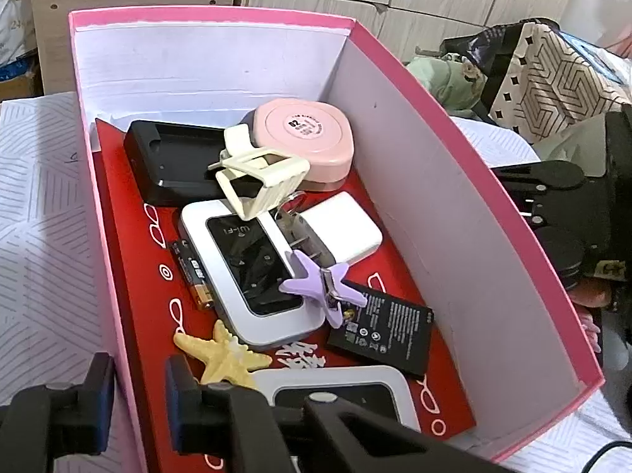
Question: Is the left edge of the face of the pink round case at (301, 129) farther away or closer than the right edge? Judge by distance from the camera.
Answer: Closer

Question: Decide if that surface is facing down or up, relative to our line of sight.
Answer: Up

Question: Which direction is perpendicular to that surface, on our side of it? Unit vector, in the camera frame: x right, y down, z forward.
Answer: x=0.21, y=-0.60, z=-0.77

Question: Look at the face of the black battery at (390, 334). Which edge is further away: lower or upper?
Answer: Upper

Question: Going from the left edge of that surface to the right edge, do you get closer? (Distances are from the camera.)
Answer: No

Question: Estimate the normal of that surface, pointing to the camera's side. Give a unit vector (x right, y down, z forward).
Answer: x=0.21, y=-0.67, z=-0.71

